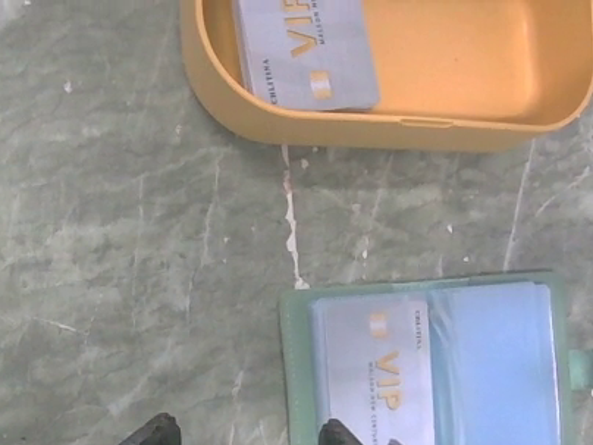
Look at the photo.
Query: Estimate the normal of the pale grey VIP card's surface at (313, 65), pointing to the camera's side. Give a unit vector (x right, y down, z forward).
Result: [0.35, -0.20, -0.92]
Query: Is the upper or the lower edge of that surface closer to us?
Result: the lower edge
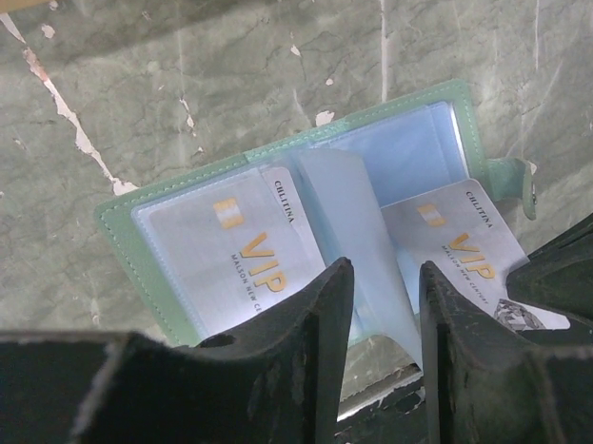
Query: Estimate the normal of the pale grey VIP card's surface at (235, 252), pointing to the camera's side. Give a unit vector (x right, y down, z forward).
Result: [0.10, 0.23, -0.97]
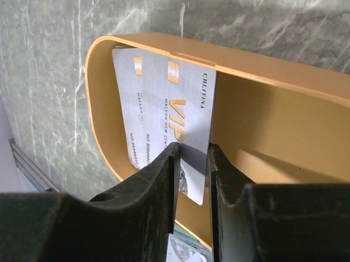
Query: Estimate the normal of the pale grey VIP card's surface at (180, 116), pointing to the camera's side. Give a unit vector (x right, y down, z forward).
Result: [-0.71, 0.35, -0.61]
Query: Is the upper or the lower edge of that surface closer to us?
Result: the upper edge
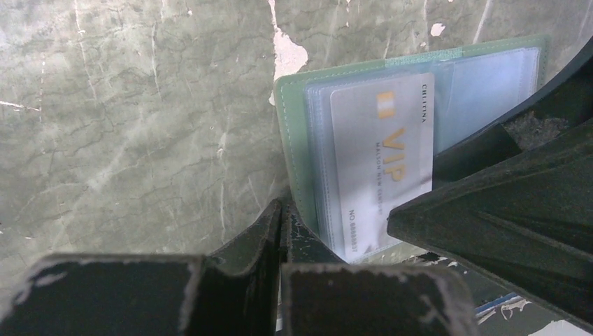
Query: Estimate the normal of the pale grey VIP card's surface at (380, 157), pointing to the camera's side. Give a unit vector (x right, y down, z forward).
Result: [0.23, 0.25, -0.94]
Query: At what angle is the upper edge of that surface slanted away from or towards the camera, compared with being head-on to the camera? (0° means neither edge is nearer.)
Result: 14 degrees towards the camera
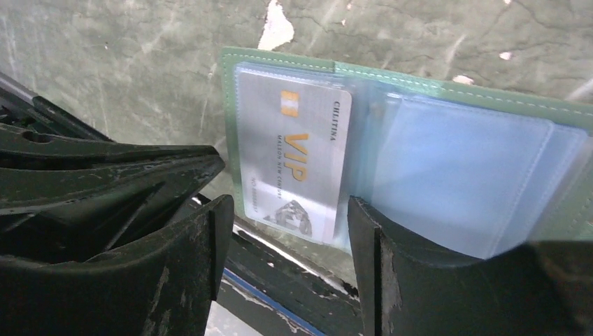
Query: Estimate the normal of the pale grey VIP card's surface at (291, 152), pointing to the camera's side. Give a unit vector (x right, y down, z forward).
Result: [-0.46, 0.47, -0.75]
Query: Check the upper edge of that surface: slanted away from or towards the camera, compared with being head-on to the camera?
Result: towards the camera
